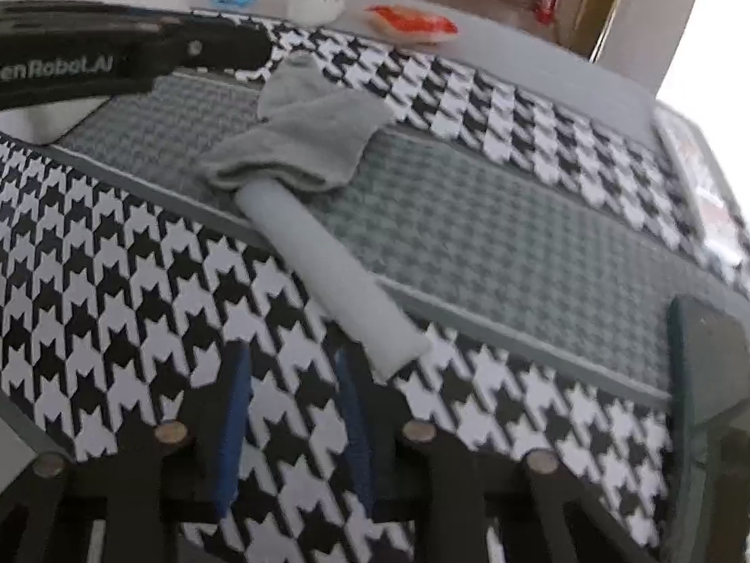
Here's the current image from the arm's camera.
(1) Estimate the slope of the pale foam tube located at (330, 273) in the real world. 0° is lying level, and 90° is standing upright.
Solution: 1 degree
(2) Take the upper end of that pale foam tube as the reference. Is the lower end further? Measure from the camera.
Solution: nope
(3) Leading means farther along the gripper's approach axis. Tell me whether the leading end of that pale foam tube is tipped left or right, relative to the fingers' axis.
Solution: left
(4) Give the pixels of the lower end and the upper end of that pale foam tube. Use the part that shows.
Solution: (410, 367) and (249, 179)
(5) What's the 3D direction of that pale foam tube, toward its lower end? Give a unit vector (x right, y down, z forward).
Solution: (0.64, 0.70, -0.32)
